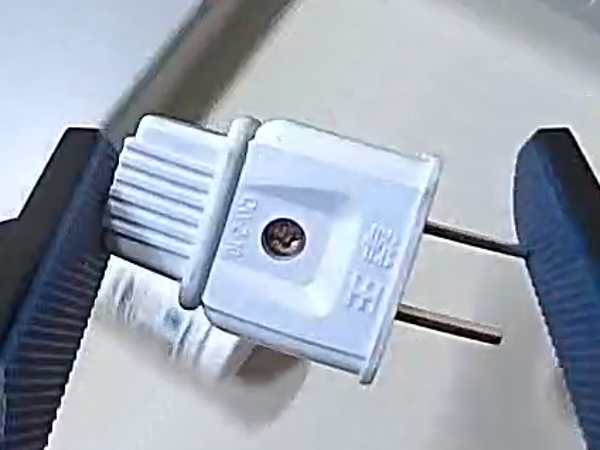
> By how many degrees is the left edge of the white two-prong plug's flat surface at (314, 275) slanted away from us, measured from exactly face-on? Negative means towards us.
-7
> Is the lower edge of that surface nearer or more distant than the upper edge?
more distant
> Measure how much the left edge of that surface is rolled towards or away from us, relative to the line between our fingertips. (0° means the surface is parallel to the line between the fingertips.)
towards by 6 degrees
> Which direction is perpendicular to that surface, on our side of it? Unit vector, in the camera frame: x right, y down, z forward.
x=0.10, y=0.11, z=-0.99
